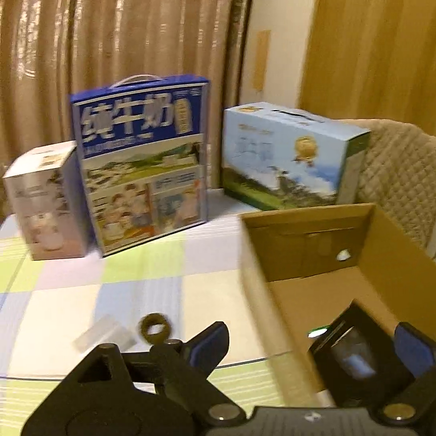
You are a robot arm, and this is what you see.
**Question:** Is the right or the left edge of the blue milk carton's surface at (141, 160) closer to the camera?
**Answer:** The left edge

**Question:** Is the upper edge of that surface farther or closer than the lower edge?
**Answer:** Closer

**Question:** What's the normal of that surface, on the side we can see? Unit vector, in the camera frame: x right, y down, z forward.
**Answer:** [0.45, 0.47, -0.76]

